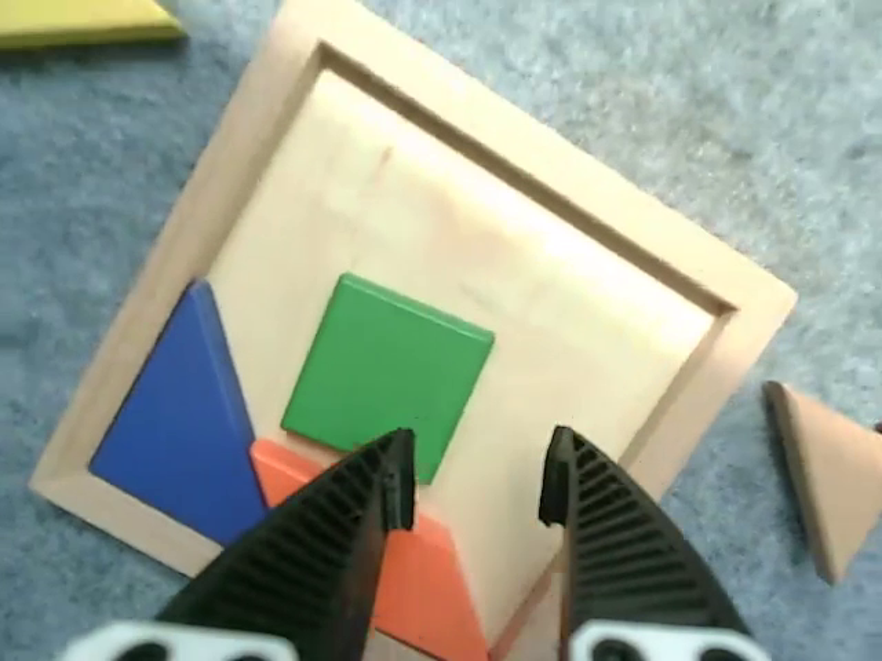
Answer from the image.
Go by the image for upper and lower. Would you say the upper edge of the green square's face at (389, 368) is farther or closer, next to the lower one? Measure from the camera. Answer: closer
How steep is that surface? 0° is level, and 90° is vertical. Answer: 6 degrees
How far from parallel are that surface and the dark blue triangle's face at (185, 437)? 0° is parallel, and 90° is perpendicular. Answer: 1 degree
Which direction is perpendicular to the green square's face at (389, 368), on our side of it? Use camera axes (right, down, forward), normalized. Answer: [-0.05, 0.16, -0.99]
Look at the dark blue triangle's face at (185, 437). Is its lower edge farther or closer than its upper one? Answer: farther
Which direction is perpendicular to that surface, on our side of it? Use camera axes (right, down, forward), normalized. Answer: [-0.04, 0.15, -0.99]
